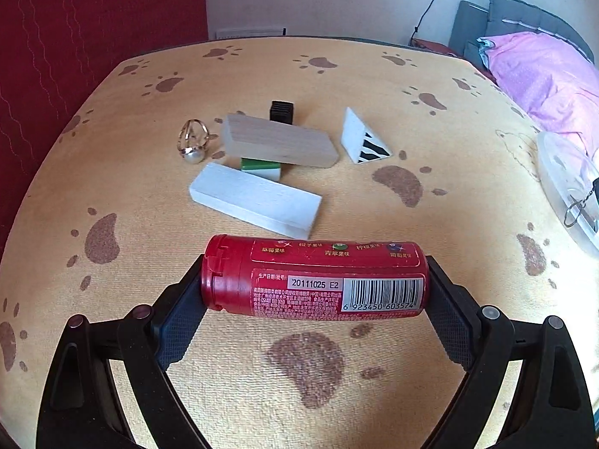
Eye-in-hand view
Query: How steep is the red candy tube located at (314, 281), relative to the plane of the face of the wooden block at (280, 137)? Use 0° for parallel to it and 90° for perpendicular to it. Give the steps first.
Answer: Ends: right (428, 279); left (200, 271)
Axis, left to right (right, down, forward): (1.00, 0.05, -0.04)
Other normal: (0.48, -0.49, -0.73)
Result: 29 degrees
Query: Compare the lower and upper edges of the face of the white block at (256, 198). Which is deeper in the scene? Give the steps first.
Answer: Normal (right, down, forward): (0.04, -0.50, -0.87)
Result: Upper
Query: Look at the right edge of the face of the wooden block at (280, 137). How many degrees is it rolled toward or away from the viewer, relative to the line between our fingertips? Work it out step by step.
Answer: Normal (right, down, forward): (0.48, -0.49, -0.73)
Line between the fingertips: (1.00, 0.01, -0.04)
Result: Away by 30 degrees
